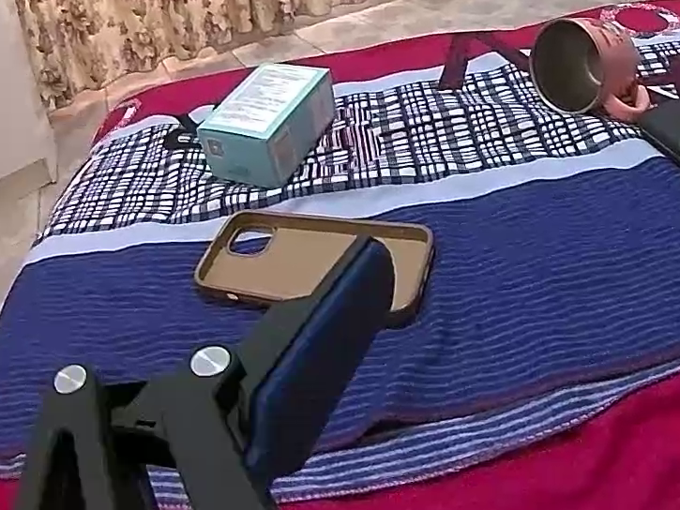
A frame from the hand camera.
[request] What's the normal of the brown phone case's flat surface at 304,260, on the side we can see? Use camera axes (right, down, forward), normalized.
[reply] [-0.26, -0.75, -0.60]
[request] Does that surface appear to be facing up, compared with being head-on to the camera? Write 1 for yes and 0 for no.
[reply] 1
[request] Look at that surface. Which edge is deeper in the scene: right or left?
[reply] left
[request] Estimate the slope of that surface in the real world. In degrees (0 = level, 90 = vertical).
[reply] 1 deg
